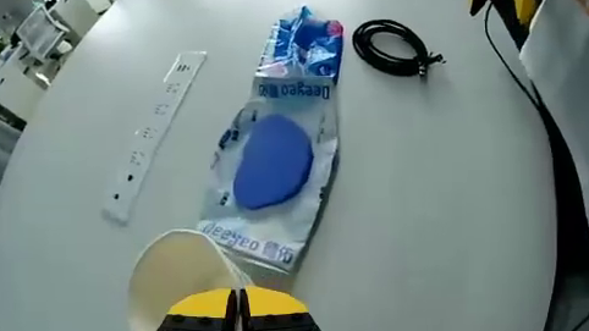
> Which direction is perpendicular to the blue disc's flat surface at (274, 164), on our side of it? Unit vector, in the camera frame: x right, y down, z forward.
[-0.10, -0.44, -0.89]
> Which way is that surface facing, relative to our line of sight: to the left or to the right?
To the left
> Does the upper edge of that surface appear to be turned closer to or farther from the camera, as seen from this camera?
Farther from the camera
